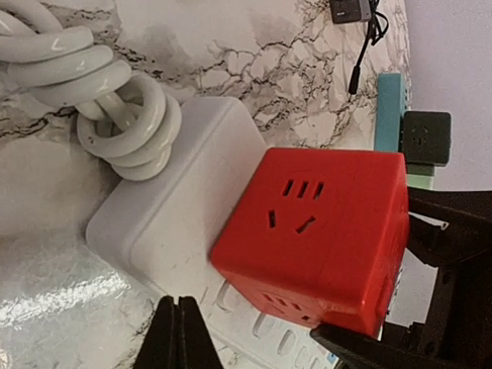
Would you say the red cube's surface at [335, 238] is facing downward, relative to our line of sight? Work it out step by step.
Normal (right, down, forward): x=-0.38, y=-0.59, z=-0.71
Result: no
